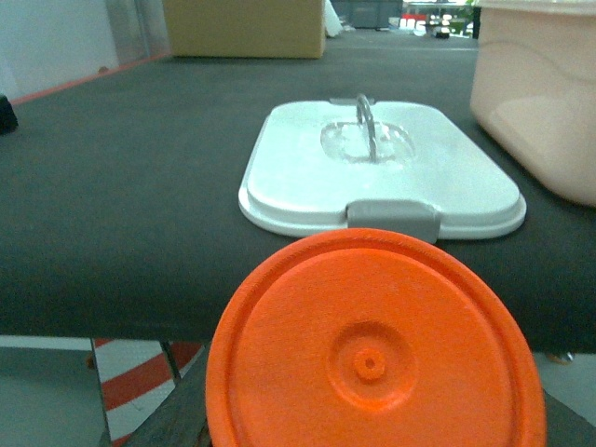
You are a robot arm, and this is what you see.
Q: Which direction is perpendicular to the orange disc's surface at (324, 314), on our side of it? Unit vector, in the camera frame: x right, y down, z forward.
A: x=-0.02, y=-0.19, z=-0.98
